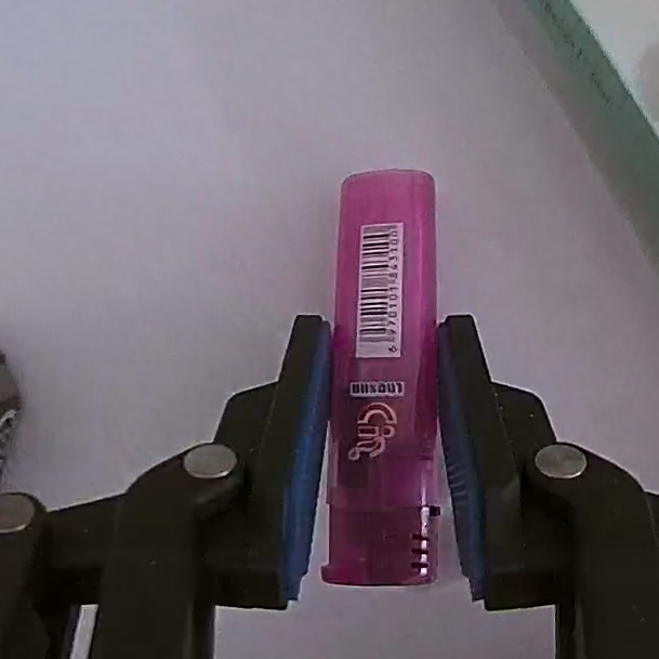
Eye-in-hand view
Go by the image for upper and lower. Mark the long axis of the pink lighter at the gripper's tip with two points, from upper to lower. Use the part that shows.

(384, 170) and (385, 585)

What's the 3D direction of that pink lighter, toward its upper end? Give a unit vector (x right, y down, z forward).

(0.02, -0.99, 0.16)

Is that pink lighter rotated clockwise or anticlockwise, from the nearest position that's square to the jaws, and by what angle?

0°.

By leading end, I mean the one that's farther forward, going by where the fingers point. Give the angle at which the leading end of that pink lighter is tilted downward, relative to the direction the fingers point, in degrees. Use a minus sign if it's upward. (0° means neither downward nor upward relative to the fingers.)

-51

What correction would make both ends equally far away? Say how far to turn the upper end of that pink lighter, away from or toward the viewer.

Turn it 6° toward the viewer.

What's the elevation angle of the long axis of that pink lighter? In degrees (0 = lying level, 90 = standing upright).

9°.

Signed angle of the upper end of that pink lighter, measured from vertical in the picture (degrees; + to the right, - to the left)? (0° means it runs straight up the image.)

0

